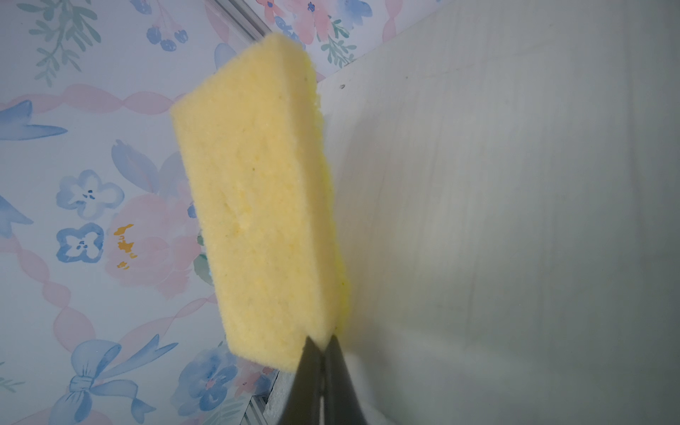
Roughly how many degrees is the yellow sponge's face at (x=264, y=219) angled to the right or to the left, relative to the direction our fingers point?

34° left

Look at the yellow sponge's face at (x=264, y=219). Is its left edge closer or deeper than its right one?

deeper

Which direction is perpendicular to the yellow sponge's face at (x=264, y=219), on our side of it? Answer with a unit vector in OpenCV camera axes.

x=-0.48, y=0.16, z=-0.86

